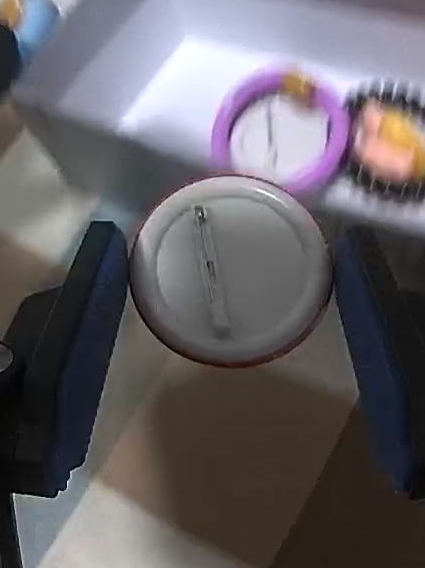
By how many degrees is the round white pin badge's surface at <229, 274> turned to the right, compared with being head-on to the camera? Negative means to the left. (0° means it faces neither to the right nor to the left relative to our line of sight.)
-1

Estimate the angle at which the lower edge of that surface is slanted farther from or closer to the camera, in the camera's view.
7° closer

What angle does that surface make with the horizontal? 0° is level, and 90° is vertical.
23°

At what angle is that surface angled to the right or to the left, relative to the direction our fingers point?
1° left

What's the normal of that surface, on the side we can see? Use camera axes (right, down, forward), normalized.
x=-0.05, y=-0.10, z=-0.99

